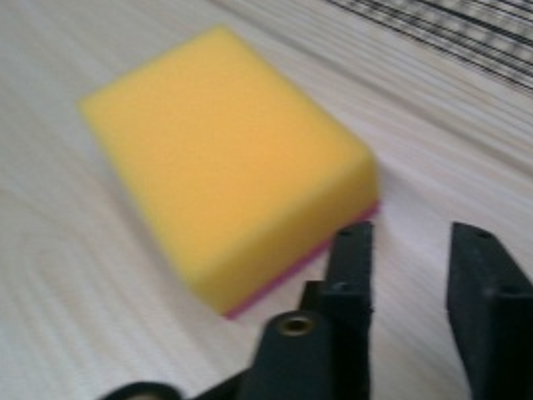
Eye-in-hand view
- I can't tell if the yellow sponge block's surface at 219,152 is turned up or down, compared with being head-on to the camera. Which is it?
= up
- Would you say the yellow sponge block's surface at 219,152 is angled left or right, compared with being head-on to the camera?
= left
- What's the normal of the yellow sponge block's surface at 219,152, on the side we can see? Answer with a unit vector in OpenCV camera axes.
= x=-0.31, y=-0.55, z=-0.78
